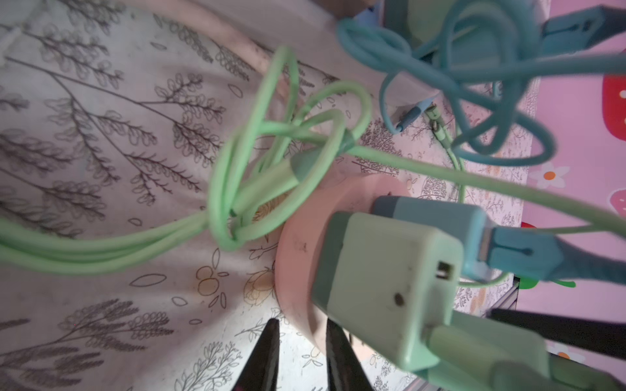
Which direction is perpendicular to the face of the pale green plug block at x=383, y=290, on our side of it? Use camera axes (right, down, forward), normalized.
(-0.76, -0.28, -0.59)
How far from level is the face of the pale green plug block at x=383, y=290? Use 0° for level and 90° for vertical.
88°
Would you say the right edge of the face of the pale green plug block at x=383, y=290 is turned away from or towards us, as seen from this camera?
towards us
